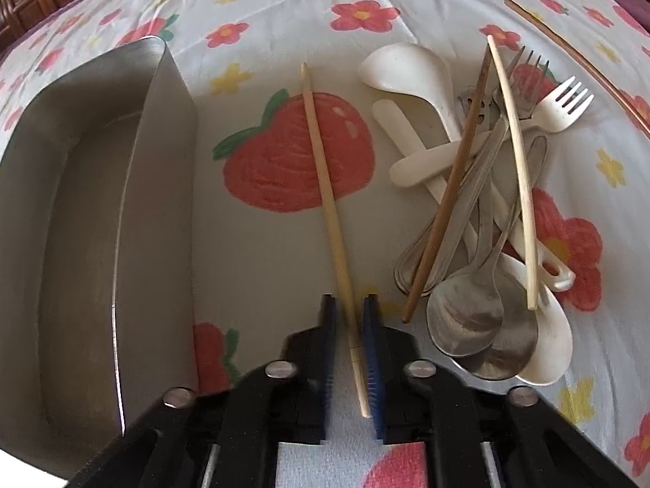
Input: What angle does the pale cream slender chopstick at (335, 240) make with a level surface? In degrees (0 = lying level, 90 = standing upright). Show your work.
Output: Ends: lower (370, 417); upper (303, 63)
Axis, upper to lower (right, down, forward): [0.16, 0.92, -0.37]
Up: [-0.09, -0.37, -0.93]
Result: 1 degree
